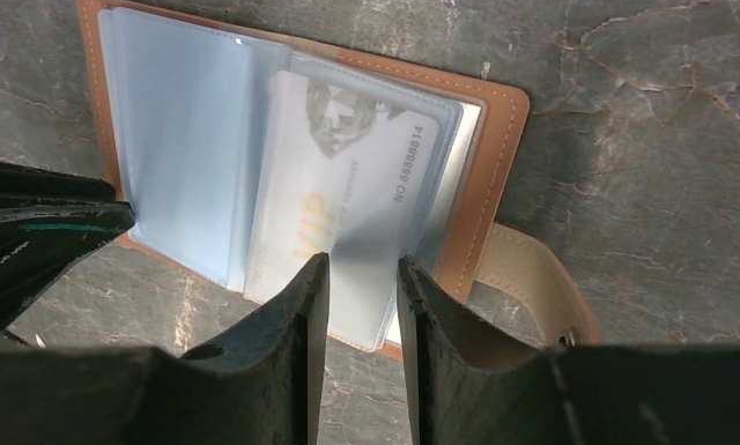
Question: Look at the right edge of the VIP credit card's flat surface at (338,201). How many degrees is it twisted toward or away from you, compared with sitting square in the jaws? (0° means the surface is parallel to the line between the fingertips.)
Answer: 21 degrees toward me

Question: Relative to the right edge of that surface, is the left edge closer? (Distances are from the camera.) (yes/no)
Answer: no

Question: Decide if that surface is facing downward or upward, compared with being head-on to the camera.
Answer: downward

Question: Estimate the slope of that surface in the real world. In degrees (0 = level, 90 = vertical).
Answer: 1 degree

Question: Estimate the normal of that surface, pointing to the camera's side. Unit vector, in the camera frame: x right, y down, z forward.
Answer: [-0.35, 0.38, -0.86]

